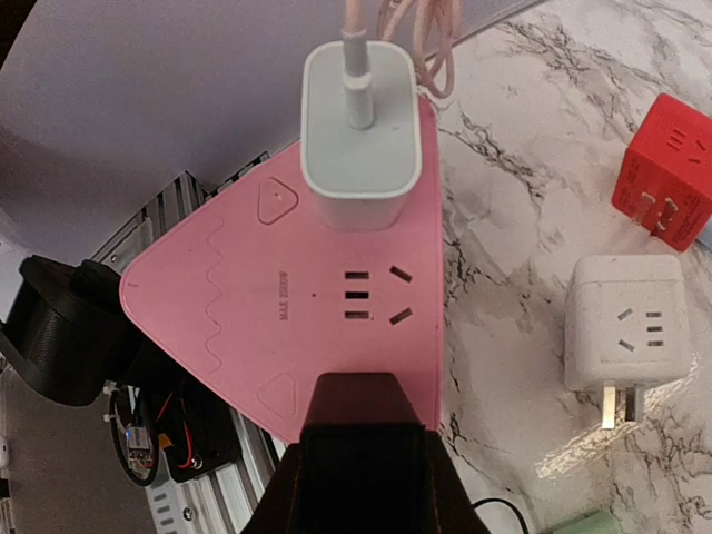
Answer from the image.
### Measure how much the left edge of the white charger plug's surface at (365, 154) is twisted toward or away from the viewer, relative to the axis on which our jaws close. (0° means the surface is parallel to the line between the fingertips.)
Away from the viewer by 3°.

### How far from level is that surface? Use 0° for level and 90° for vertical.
29°.

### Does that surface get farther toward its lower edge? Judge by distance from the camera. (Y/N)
N

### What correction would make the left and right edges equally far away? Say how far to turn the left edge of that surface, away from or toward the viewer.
Turn it toward the viewer by 1°.

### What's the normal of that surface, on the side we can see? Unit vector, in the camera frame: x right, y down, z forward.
[-0.04, -0.07, -1.00]

